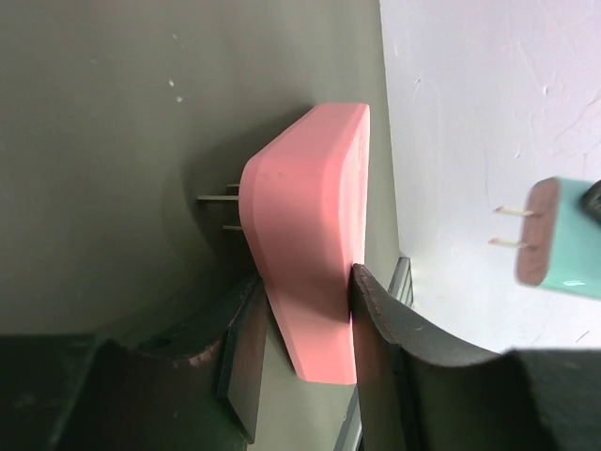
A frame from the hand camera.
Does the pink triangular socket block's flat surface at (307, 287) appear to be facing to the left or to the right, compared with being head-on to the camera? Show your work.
Normal (right, down, forward): x=-0.14, y=0.69, z=-0.70
Result: Left.
